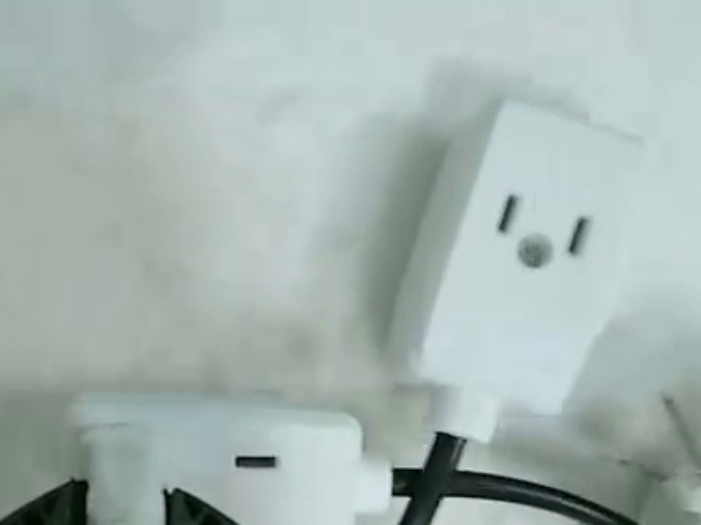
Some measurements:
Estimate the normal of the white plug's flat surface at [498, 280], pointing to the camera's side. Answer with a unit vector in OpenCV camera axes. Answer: x=0.24, y=-0.16, z=-0.96
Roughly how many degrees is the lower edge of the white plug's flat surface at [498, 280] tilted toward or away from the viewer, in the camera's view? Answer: toward by 8 deg
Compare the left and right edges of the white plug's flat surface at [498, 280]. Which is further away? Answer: right
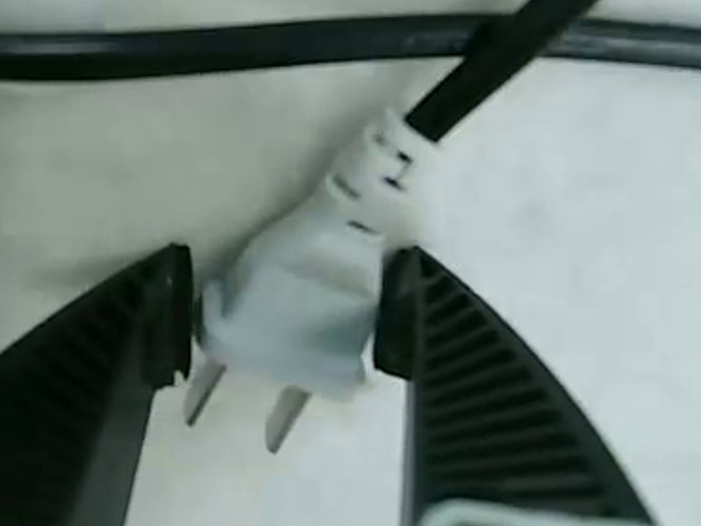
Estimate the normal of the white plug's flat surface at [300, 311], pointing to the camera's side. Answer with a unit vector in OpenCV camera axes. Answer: x=0.00, y=0.31, z=-0.95
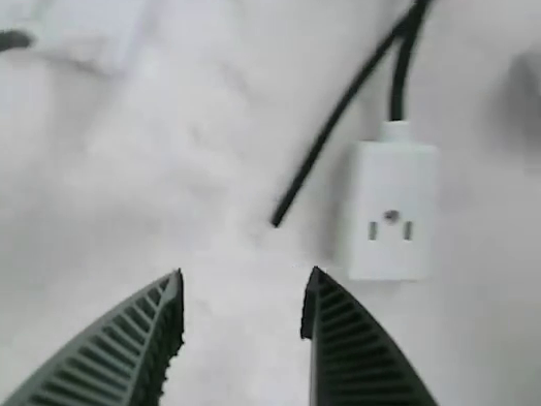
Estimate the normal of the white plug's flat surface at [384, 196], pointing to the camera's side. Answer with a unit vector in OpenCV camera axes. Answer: x=0.12, y=0.26, z=-0.96
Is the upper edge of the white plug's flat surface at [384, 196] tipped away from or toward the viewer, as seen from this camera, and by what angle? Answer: toward by 15 deg
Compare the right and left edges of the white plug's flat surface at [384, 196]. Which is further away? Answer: right
